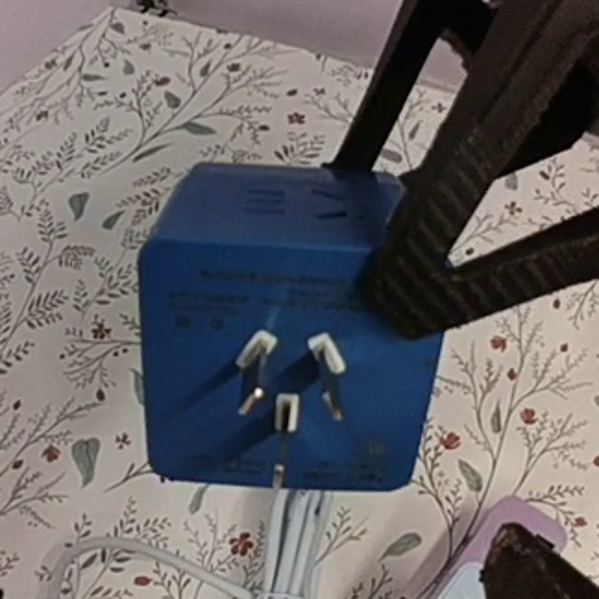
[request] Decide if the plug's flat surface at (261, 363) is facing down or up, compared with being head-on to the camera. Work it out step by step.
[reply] Normal (right, down, forward): x=-0.02, y=0.45, z=-0.89
Result: down
